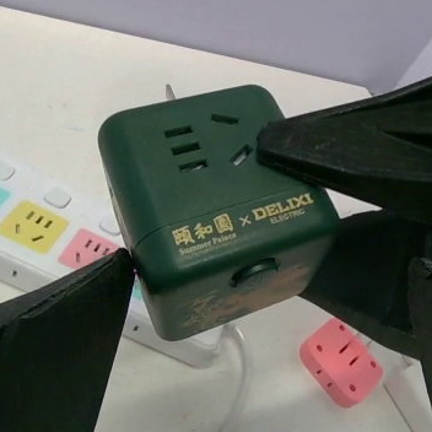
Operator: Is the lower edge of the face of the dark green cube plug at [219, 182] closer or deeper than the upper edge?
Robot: Closer
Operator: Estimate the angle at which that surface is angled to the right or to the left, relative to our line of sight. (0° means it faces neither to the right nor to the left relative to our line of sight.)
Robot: Right by 3°
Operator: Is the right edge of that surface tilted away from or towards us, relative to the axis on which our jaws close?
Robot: Away
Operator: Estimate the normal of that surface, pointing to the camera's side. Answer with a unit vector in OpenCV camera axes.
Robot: (0.03, -0.48, -0.88)
